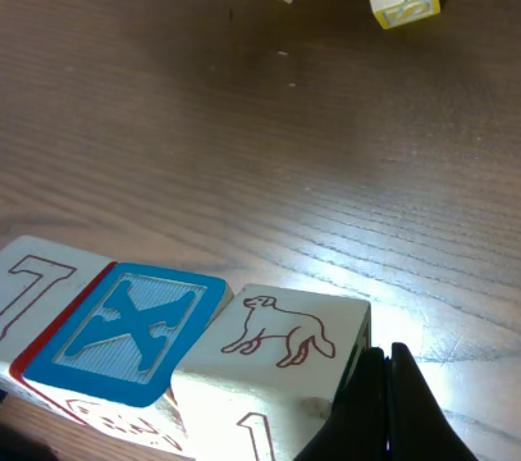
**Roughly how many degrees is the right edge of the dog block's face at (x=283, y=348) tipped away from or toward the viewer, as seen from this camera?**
10 deg toward

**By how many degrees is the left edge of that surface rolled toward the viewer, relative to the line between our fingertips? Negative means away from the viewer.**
0

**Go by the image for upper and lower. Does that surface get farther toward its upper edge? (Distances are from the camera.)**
yes

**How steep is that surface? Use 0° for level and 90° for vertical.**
72 deg

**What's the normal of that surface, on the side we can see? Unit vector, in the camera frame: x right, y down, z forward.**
x=-0.12, y=-0.87, z=-0.47

